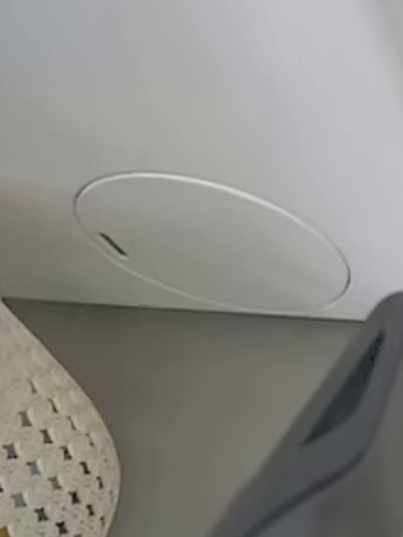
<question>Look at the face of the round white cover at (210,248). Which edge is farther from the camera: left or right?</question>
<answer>Left.</answer>
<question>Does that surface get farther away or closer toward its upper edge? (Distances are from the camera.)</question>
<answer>Closer.</answer>
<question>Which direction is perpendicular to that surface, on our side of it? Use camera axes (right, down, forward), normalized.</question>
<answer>x=-0.33, y=0.86, z=-0.39</answer>
